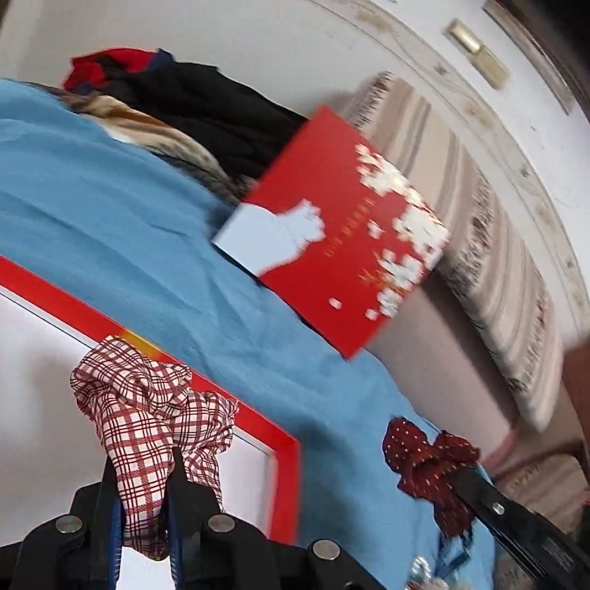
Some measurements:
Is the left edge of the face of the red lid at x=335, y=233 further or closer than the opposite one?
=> closer
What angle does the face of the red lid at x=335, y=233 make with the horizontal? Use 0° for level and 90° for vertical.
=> 71°
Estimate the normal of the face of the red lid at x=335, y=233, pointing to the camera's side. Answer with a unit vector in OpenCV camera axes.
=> (0.17, 0.22, -0.96)
